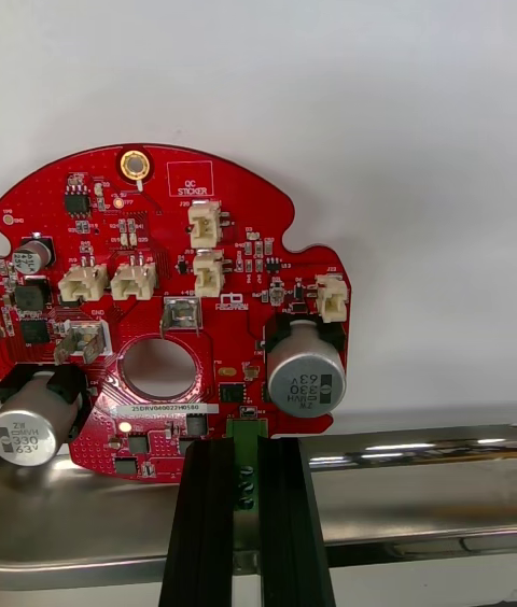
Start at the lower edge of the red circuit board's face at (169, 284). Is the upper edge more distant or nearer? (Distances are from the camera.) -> nearer
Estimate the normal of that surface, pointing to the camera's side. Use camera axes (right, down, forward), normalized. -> x=0.05, y=0.43, z=-0.90
